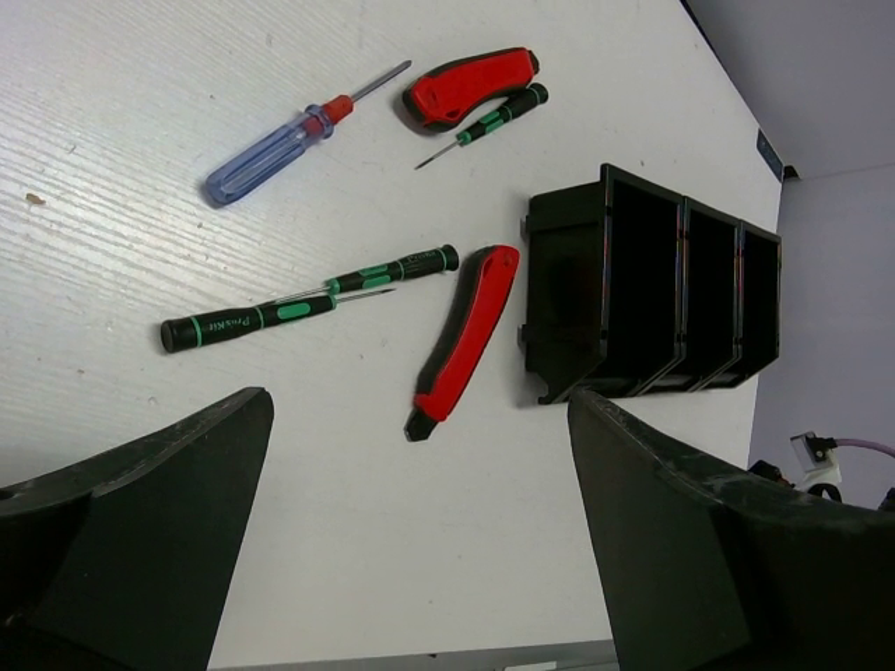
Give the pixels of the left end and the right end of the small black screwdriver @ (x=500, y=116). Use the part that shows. (x=456, y=143) and (x=545, y=87)
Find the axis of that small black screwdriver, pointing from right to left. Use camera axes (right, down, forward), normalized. (-0.68, 0.58, -0.45)
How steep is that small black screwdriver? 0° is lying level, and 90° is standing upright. 6 deg
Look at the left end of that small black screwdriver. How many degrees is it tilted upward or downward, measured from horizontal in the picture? Down by 33 deg
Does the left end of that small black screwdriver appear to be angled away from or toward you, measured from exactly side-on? Toward
